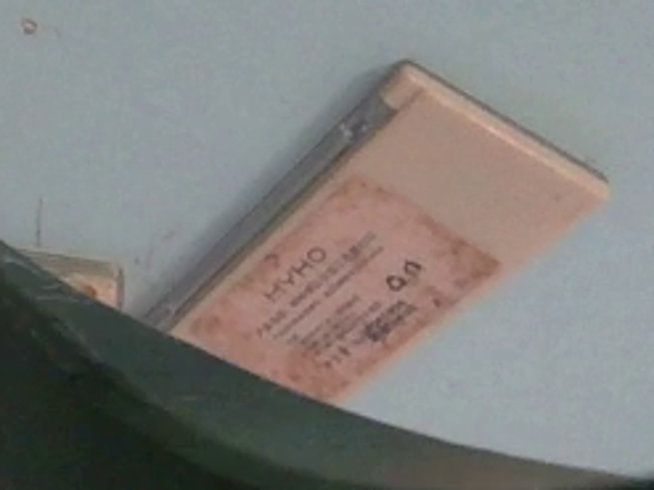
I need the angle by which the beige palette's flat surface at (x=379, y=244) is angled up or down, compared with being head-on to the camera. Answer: Down by 31°.
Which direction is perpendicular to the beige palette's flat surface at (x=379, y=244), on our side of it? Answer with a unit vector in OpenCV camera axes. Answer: (-0.01, 0.51, -0.86)
